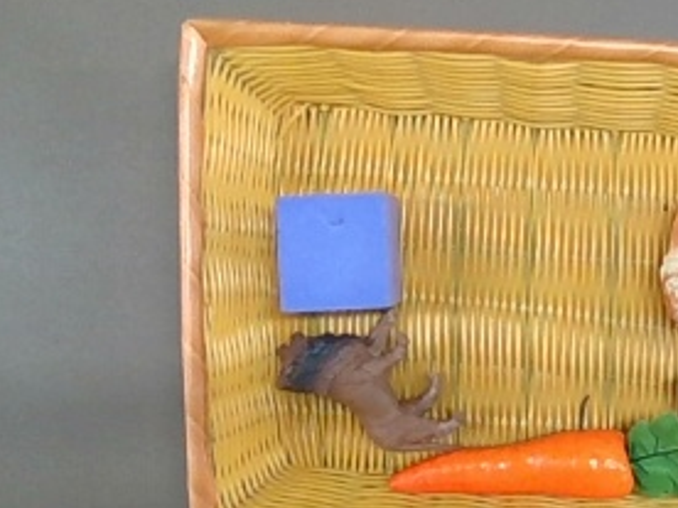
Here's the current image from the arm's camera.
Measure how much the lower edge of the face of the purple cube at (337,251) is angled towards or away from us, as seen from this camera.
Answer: Towards us by 2 degrees
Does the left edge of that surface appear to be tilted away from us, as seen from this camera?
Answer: Yes
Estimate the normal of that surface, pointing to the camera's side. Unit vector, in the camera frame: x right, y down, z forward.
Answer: x=-0.15, y=-0.04, z=-0.99
